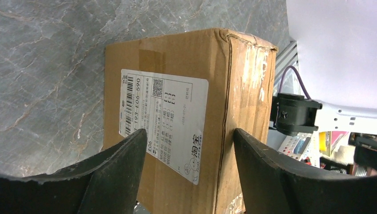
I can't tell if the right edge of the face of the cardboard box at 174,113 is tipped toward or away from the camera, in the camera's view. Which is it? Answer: toward
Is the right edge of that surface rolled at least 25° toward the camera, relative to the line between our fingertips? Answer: yes
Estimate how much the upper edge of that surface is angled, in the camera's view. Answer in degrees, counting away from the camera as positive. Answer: -5
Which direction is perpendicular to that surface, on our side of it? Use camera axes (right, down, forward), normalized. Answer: [-0.70, 0.03, -0.71]
